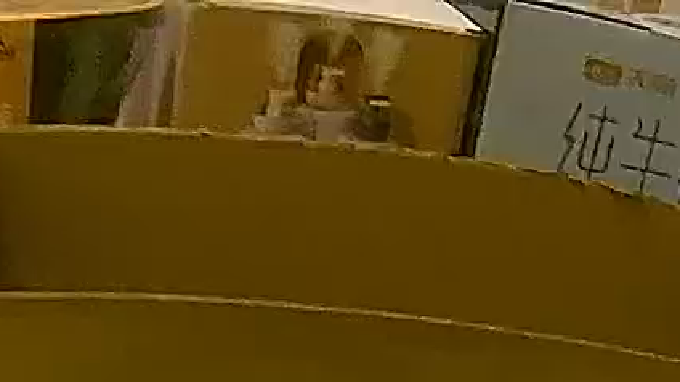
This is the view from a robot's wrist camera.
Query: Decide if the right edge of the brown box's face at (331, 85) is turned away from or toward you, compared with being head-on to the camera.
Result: away
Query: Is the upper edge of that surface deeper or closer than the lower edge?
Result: closer
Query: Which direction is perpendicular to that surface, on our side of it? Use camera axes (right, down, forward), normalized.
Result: [0.18, 0.25, -0.95]
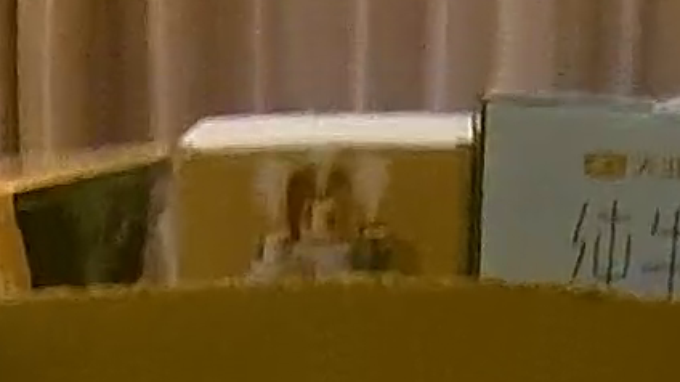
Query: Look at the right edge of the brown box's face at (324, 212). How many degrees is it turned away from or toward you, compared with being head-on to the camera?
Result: toward by 6 degrees
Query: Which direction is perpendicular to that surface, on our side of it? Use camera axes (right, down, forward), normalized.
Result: [-0.09, 0.10, -0.99]
